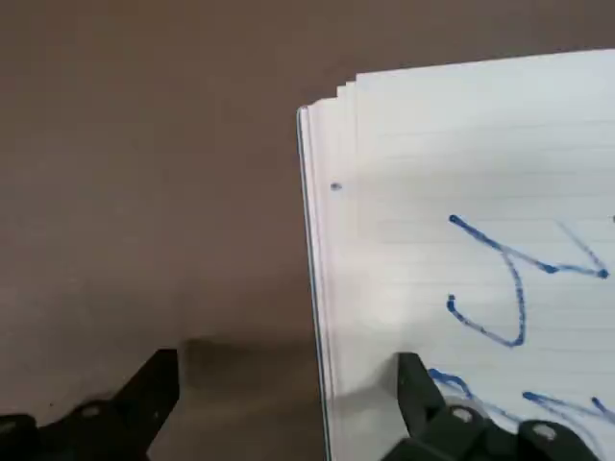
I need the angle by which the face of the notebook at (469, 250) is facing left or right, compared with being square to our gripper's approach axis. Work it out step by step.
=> Normal (right, down, forward): x=-0.12, y=0.04, z=-0.99
Fingers: x=0.02, y=-0.11, z=0.99
Result: Left by 6 degrees
